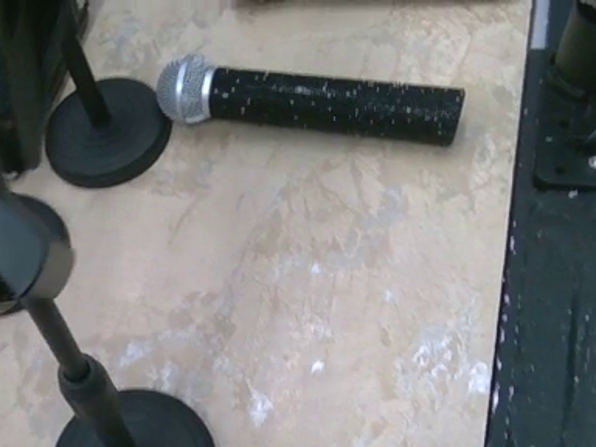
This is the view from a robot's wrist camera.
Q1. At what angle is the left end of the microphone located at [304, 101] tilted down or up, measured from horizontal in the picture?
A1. 7 degrees up

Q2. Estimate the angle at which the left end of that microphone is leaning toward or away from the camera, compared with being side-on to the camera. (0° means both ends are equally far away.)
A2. 9 degrees away

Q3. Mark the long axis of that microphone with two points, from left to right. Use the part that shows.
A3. [157, 83] and [458, 122]

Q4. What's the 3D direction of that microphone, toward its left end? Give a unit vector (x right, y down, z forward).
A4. x=-0.97, y=-0.19, z=0.13

